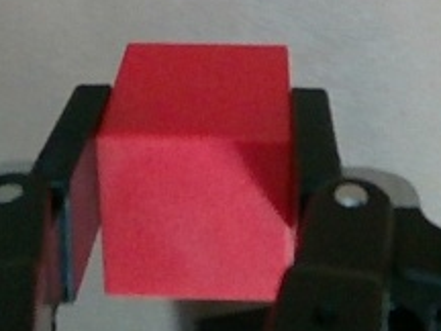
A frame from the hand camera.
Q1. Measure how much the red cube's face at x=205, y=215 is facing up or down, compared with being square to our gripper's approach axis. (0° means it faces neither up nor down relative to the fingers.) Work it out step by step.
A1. Normal (right, down, forward): [-0.09, 0.50, -0.86]
Fingers: [0.03, -0.43, 0.90]
Result: Down by 4 degrees.

